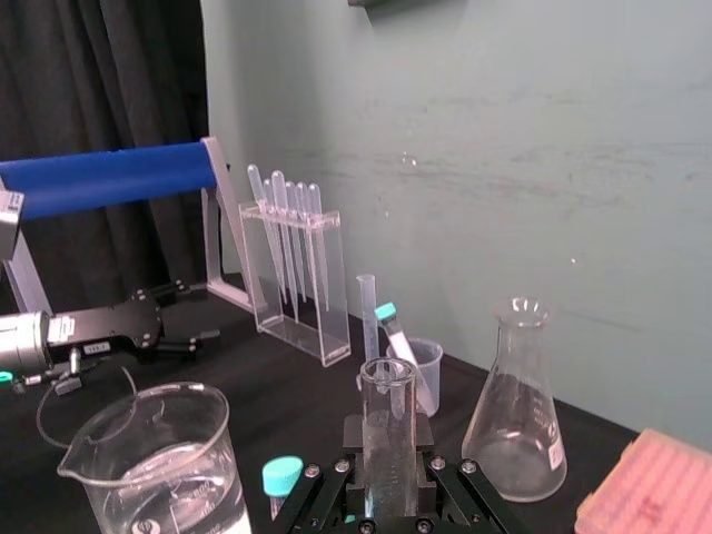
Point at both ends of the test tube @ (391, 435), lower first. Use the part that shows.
(390, 520) and (392, 358)
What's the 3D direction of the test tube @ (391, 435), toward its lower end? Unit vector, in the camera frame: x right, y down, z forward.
(-0.01, 1.00, 0.02)
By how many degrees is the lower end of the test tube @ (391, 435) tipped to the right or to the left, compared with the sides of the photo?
1 degree left
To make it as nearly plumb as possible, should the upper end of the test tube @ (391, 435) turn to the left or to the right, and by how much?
Turn it 4 degrees left
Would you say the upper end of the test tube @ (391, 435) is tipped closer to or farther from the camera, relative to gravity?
Farther
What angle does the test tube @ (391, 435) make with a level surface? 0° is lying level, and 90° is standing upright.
71 degrees
